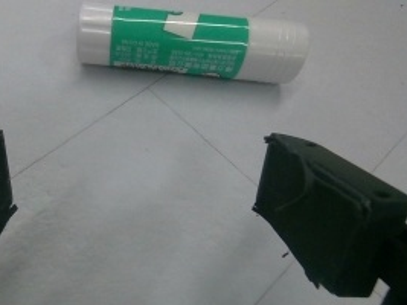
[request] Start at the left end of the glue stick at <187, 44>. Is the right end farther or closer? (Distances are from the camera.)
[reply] farther
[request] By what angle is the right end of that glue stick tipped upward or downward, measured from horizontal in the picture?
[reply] 4 degrees down
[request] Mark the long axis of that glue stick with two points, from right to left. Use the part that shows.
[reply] <307, 54> and <78, 36>
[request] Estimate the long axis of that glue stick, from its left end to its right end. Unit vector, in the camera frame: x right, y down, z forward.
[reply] (0.97, 0.09, 0.23)
